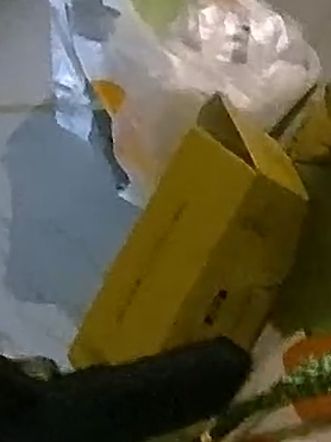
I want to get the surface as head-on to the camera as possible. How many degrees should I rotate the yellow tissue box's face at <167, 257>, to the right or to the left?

Turn it 44° right

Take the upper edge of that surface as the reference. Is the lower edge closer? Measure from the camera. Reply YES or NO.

YES

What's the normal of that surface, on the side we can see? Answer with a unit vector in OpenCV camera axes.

x=-0.67, y=-0.32, z=-0.67

